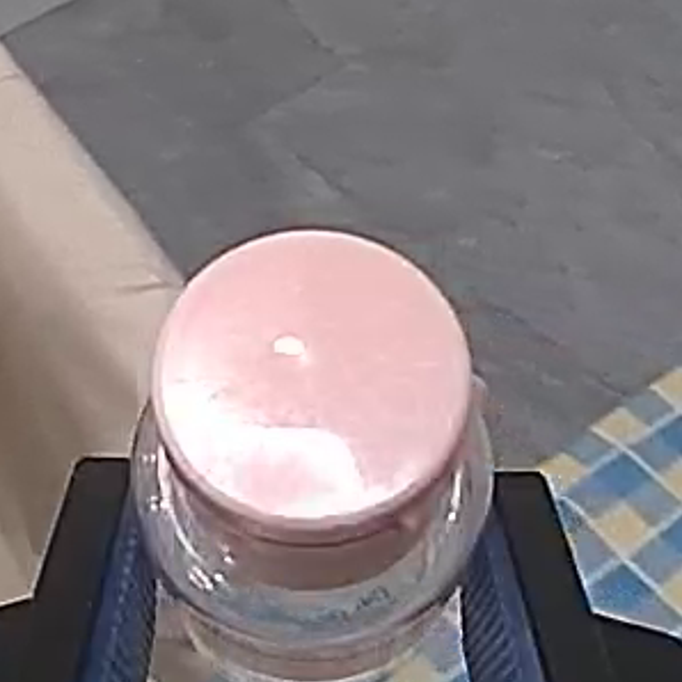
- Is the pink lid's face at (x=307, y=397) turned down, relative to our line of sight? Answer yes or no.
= No.
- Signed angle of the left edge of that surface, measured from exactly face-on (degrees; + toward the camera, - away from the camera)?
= -3
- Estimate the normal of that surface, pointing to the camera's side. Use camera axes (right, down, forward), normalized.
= [-0.02, -0.25, -0.97]
